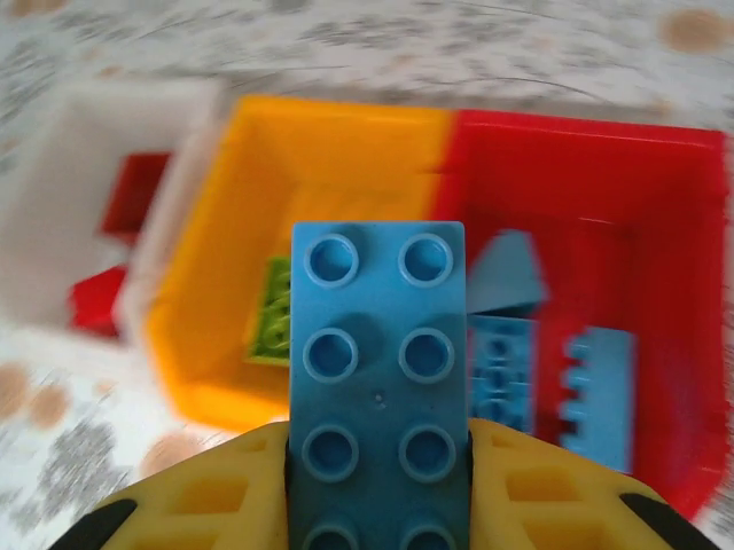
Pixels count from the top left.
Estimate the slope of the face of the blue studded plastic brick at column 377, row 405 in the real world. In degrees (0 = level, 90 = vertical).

17 deg

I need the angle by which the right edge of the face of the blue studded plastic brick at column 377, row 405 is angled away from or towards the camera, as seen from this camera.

towards by 2 deg

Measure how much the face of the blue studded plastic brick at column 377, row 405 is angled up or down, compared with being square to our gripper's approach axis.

up by 30 deg

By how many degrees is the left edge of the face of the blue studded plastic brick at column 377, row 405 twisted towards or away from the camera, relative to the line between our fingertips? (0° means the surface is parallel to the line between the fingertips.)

away by 3 deg

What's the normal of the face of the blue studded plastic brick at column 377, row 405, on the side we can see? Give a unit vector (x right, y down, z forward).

[-0.06, -0.09, -0.99]

